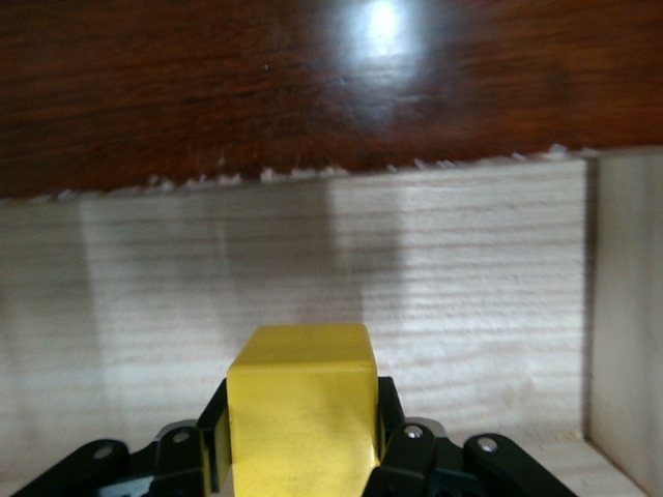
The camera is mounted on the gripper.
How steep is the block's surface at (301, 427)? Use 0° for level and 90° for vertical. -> 6°
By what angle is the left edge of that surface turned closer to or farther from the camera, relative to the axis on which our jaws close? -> farther by 2°
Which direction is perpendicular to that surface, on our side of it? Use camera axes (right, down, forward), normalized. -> x=-0.03, y=0.00, z=-1.00
